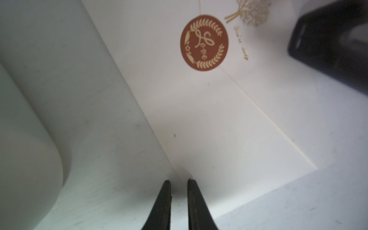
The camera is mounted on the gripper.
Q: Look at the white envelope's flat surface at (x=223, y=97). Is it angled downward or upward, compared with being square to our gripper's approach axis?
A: Upward
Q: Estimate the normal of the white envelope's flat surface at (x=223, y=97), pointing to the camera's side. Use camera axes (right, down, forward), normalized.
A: [0.03, 0.20, -0.98]
